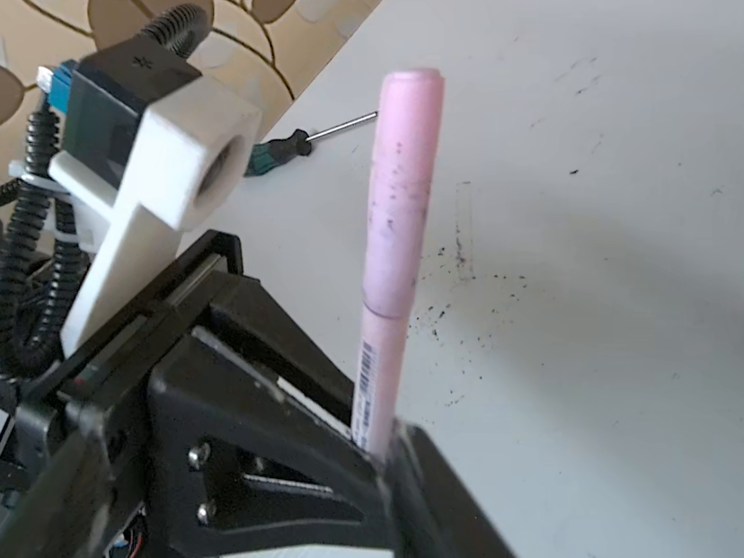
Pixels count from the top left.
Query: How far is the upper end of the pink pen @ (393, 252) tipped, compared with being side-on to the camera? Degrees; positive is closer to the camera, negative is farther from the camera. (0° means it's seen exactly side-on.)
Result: 38
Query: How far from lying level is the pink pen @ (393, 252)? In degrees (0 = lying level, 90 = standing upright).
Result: 50°
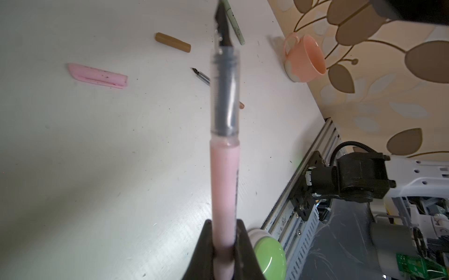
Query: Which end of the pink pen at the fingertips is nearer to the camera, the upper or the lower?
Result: upper
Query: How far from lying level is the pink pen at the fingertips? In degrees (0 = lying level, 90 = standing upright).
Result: 27°
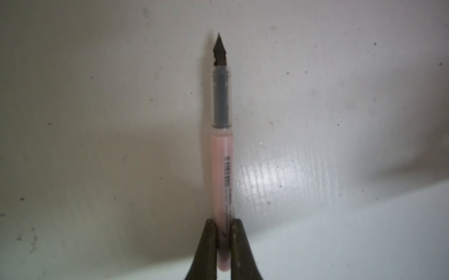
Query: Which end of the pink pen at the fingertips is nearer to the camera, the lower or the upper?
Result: upper
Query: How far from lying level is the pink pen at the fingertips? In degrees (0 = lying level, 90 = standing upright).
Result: 1°
